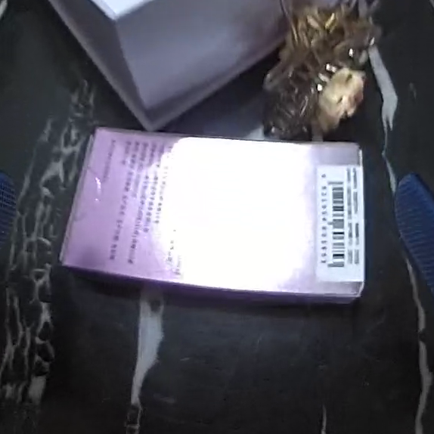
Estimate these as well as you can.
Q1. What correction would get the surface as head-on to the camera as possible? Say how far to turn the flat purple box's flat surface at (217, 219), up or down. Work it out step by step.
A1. Normal (right, down, forward): [-0.09, -0.30, -0.95]
Result: Turn it down by 17 degrees.

